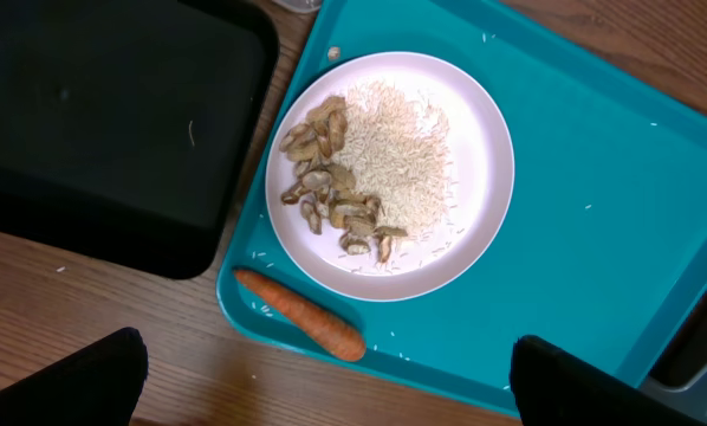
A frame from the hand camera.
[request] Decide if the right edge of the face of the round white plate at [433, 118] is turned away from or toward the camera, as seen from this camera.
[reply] Away.
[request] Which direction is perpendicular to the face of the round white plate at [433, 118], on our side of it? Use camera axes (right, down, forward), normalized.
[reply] (0.17, 0.28, -0.95)
